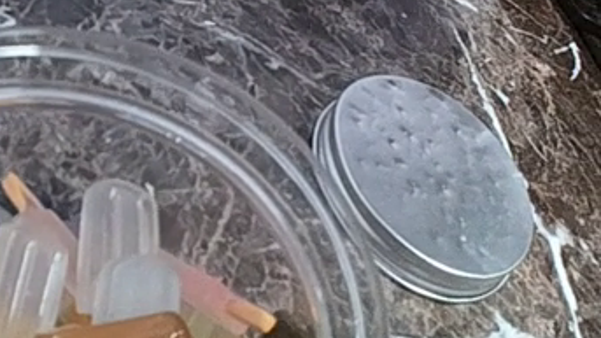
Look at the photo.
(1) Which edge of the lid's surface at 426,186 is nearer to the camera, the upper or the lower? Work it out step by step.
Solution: Normal (right, down, forward): [0.44, -0.61, -0.67]
Result: lower
